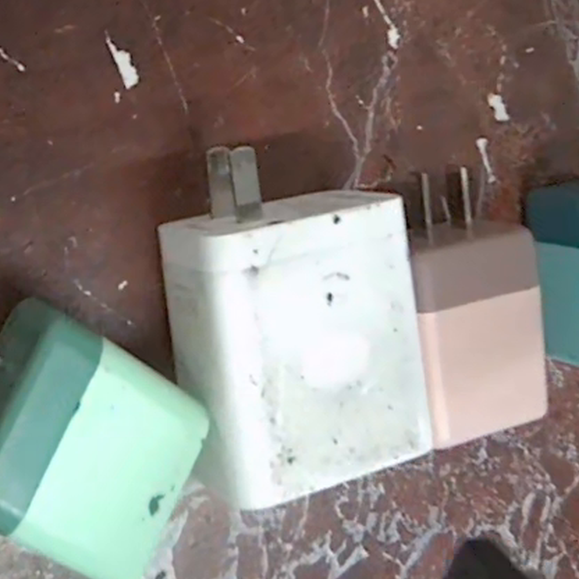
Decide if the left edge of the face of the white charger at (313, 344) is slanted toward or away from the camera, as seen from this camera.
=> Toward
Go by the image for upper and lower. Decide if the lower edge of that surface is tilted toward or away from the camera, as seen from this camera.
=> Away
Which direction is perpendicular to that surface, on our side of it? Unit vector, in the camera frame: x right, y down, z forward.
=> (0.55, 0.12, -0.83)
